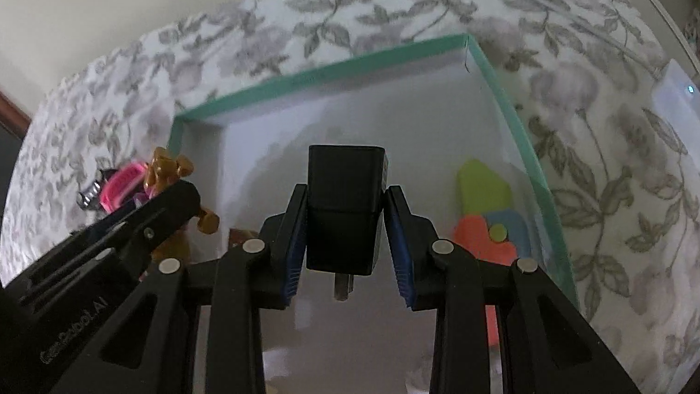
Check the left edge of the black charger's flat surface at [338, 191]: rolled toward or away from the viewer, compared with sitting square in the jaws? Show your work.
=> Normal (right, down, forward): x=-0.17, y=0.13, z=-0.98
Line between the fingertips: x=1.00, y=0.00, z=0.02
Result: away from the viewer
